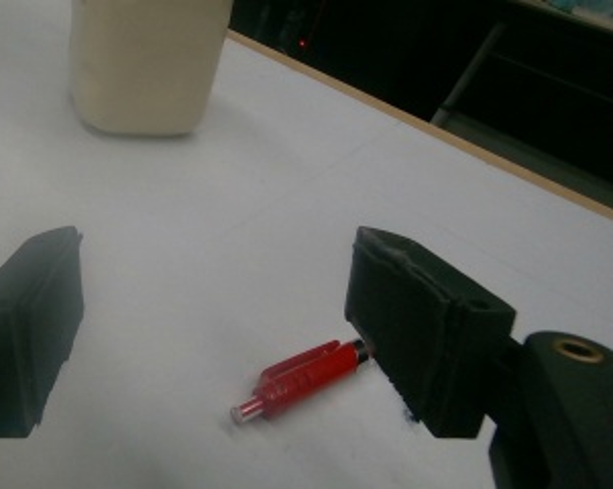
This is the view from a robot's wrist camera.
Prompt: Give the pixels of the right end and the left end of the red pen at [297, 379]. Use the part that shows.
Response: [363, 343] and [232, 415]

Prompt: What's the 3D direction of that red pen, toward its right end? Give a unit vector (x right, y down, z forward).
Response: (0.69, -0.26, 0.67)

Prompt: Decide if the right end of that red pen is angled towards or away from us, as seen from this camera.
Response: away

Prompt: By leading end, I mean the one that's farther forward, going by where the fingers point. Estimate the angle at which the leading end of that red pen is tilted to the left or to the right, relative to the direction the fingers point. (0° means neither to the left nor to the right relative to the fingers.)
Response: right by 59°

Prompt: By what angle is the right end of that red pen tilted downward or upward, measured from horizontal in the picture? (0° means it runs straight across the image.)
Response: up by 29°

